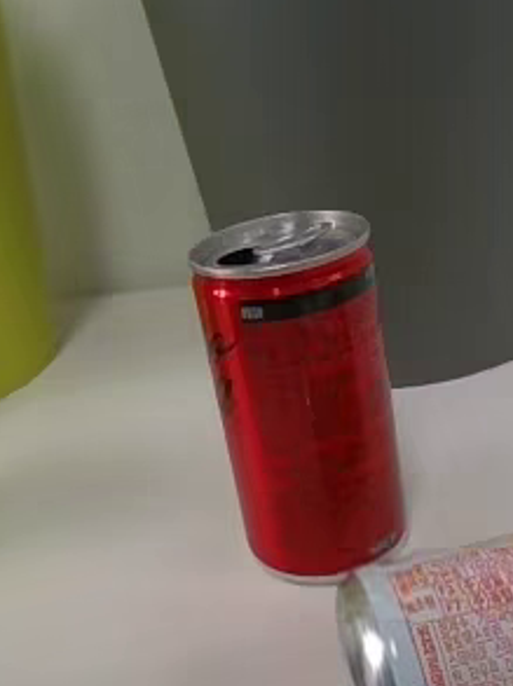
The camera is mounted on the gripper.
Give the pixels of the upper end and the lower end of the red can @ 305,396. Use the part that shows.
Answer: 276,214 and 333,579
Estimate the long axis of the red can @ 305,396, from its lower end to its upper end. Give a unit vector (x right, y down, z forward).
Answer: [-0.16, -0.92, -0.36]
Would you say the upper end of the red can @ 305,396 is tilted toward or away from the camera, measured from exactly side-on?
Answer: Toward.
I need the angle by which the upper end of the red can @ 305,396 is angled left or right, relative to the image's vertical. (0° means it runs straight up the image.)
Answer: Left by 9 degrees.
